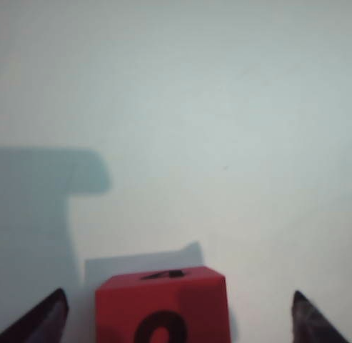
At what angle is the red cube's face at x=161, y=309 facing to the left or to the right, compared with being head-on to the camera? Right by 2°
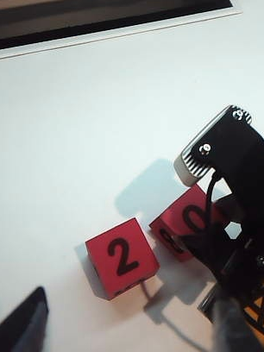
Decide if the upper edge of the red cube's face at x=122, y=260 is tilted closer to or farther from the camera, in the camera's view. Farther
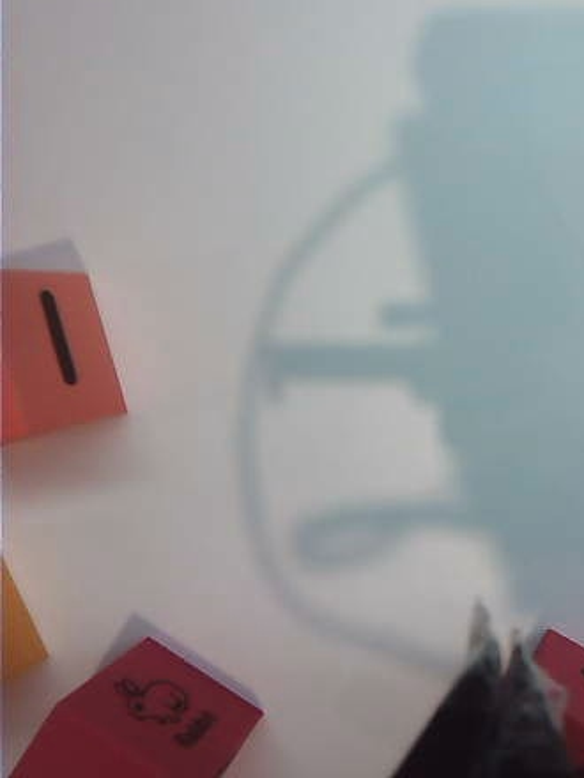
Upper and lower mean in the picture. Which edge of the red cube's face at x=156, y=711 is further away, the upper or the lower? Upper
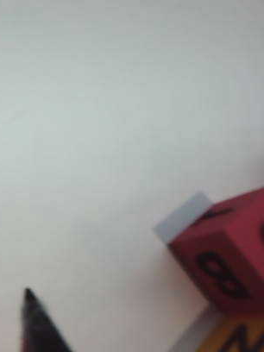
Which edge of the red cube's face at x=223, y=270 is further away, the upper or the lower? Lower
